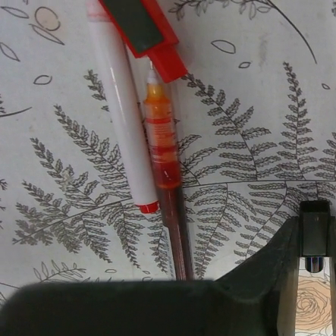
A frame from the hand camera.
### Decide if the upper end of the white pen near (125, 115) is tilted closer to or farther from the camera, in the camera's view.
Closer

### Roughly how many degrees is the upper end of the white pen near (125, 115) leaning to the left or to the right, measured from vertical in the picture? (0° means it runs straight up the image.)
Left by 13°

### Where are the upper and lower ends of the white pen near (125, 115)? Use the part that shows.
(98, 0) and (148, 213)

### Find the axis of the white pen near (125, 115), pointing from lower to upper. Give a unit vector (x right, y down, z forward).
(-0.16, -0.94, -0.32)

